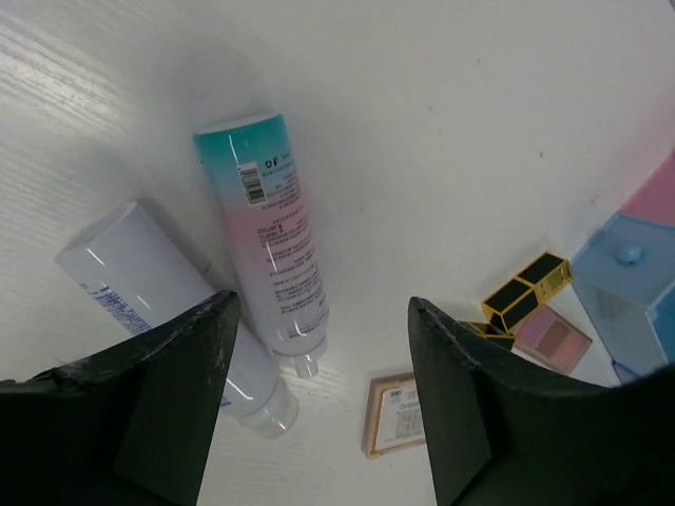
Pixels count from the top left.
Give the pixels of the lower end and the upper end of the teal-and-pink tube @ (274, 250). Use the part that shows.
(312, 375) and (235, 120)
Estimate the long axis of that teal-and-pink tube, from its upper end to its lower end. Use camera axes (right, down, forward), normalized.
[0.20, 0.88, 0.42]
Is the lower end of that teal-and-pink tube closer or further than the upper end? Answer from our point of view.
Further.
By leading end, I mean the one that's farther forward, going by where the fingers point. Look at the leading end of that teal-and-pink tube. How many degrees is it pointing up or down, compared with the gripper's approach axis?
66 degrees up.
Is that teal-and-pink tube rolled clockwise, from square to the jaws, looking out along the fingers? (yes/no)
No.
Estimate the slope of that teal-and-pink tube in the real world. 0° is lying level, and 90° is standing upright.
0 degrees.
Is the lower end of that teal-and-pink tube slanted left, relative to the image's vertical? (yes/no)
No.
